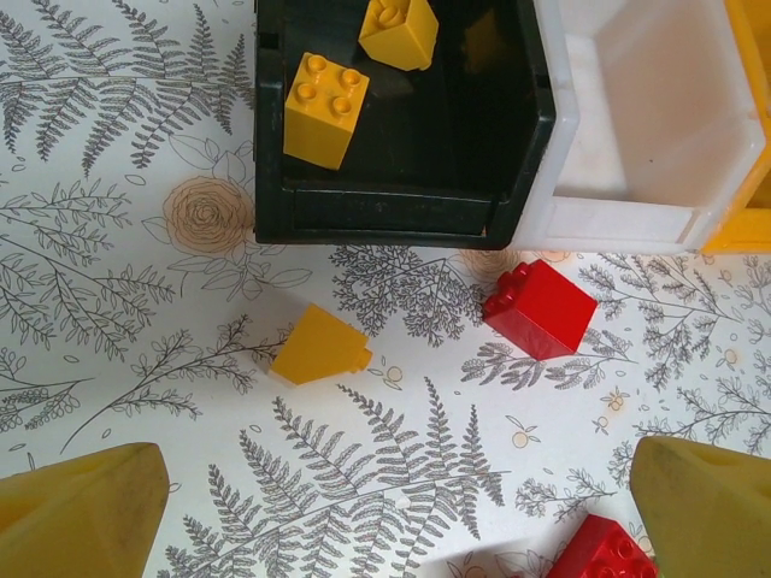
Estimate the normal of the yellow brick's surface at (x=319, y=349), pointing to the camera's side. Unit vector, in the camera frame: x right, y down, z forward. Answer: x=0.26, y=-0.26, z=-0.93
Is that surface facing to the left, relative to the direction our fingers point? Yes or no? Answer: No.
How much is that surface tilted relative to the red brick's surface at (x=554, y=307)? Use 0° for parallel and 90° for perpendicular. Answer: 1°.
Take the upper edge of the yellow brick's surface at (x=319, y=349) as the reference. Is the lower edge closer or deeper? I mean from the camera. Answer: Closer.
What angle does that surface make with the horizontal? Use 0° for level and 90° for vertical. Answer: 1°.
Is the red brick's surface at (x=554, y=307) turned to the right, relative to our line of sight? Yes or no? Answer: Yes.
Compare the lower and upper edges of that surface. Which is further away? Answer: Upper.
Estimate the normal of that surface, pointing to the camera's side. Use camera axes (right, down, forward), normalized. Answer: x=0.25, y=-0.25, z=-0.94
